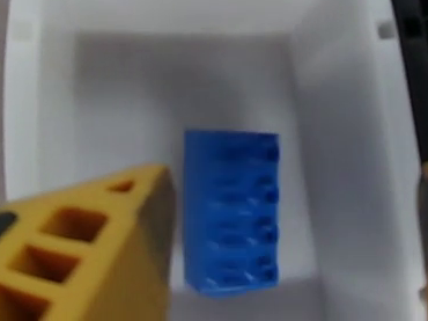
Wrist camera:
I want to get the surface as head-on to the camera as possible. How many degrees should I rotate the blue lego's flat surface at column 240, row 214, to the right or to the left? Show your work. Normal (right, down, forward): (0.02, -0.22, -0.98)
Result: turn it 4 degrees left
